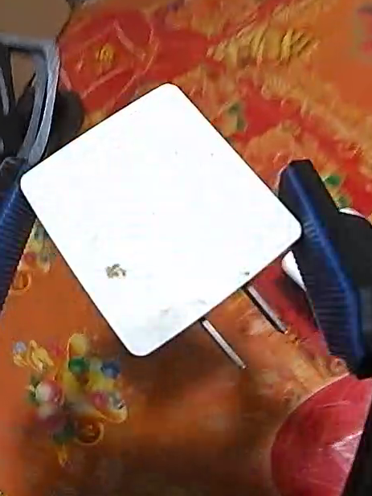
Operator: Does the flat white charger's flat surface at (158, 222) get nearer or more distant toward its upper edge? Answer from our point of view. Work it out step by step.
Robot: Normal (right, down, forward): (0.06, -0.24, -0.97)
Result: More distant.
